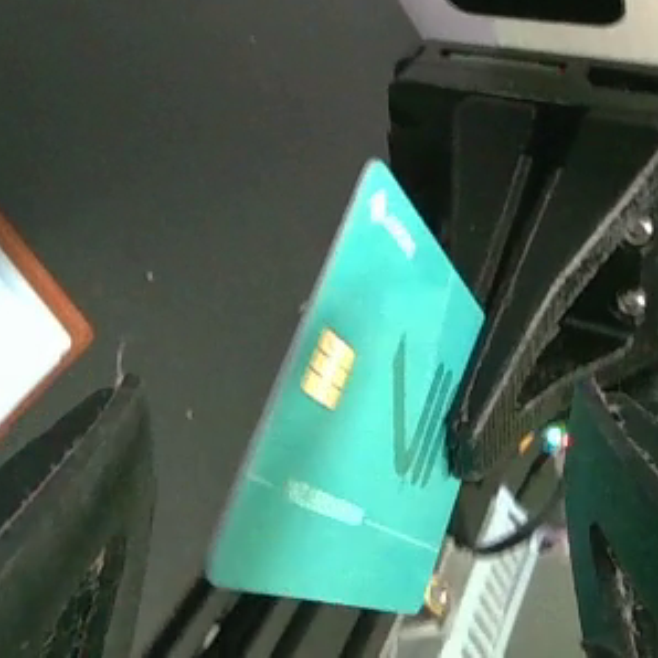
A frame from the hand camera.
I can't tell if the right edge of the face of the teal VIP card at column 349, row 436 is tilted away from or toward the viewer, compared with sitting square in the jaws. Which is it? away from the viewer
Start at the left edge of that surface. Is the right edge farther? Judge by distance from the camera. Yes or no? yes
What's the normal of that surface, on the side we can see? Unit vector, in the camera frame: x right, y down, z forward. x=0.85, y=0.25, z=-0.46
